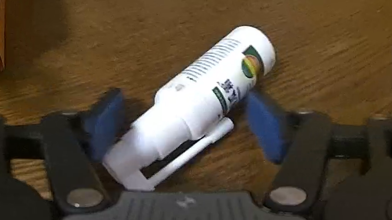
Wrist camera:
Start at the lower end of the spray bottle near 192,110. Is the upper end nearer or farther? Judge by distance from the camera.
farther

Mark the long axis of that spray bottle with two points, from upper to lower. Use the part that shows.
263,32 and 118,183

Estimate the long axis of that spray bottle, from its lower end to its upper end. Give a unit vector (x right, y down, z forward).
x=0.65, y=-0.69, z=0.30

